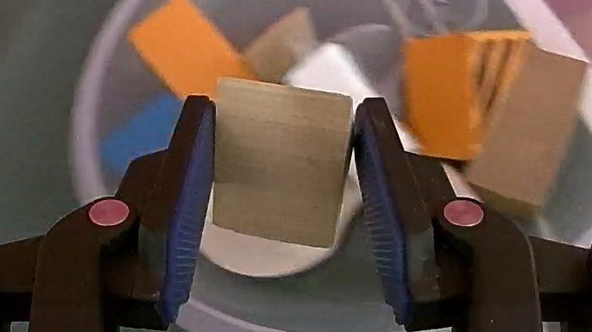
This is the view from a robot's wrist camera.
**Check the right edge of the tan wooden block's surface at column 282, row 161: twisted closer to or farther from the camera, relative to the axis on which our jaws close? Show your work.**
Normal (right, down, forward): [-0.22, 0.42, -0.88]
Line between the fingertips: [1.00, 0.00, 0.03]
Result: closer

